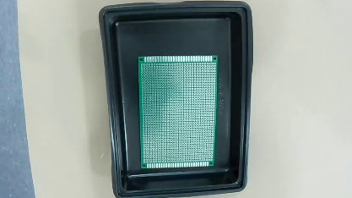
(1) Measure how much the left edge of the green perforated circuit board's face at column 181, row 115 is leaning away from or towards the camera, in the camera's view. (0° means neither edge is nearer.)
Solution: Towards by 7 deg.
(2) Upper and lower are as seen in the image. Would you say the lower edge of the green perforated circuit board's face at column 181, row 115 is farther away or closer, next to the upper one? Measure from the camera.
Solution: Farther away.
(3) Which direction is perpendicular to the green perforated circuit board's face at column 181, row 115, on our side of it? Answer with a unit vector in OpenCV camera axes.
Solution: [0.11, 0.22, -0.97]
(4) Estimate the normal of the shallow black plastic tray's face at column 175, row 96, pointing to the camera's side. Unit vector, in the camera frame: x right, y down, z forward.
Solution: [0.11, 0.22, -0.97]
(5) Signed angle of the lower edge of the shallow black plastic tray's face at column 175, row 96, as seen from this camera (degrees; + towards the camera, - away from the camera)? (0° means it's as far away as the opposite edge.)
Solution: -12
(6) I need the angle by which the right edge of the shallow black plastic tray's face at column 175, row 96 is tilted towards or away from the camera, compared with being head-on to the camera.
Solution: Away by 7 deg.
